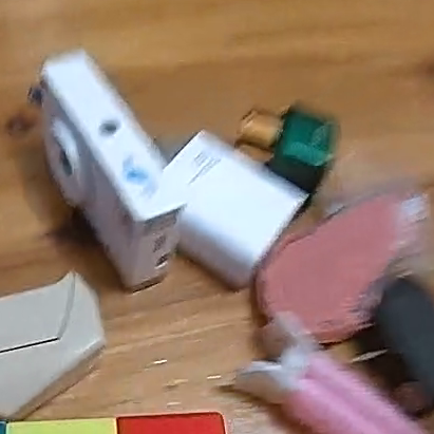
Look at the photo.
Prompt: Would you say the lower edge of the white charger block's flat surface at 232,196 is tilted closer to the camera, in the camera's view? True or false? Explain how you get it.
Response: Normal (right, down, forward): [0.19, -0.55, -0.81]
Result: true

